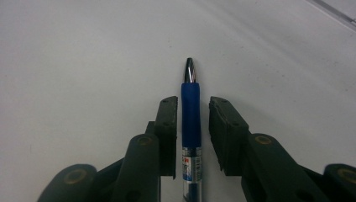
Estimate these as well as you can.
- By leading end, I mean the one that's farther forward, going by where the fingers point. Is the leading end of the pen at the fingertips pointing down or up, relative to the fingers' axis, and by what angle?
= Up by 70°.
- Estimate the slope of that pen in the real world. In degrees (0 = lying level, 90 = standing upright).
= 1°.
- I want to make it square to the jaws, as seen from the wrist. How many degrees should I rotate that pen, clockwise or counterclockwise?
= Turn it clockwise by 2°.
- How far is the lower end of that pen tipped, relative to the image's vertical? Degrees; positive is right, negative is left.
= 1
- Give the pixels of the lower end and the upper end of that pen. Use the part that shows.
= x=192, y=201 and x=189, y=58
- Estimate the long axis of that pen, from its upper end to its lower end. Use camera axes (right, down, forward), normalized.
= x=0.02, y=1.00, z=-0.03
